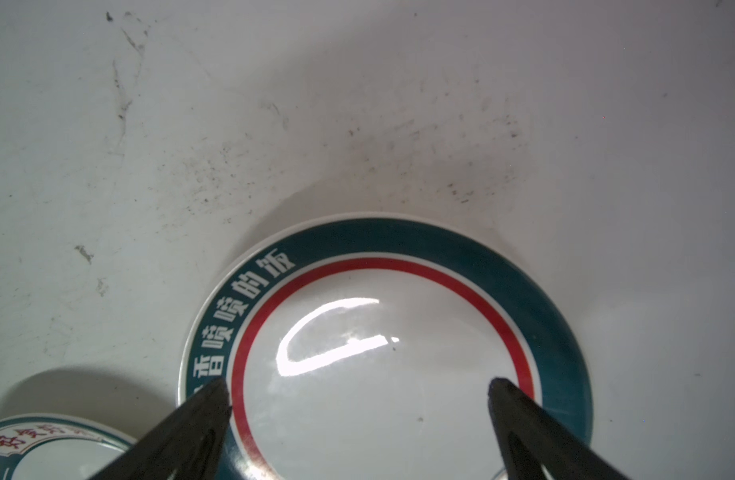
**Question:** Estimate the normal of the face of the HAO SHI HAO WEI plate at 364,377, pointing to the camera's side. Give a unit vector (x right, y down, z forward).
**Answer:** (-0.03, 0.20, -0.98)

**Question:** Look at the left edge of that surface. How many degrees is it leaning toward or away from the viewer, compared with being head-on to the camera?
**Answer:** away from the viewer by 3°

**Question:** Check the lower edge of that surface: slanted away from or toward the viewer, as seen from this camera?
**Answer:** away from the viewer

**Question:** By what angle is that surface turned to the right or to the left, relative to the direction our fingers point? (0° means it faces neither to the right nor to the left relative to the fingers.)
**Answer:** to the left by 5°

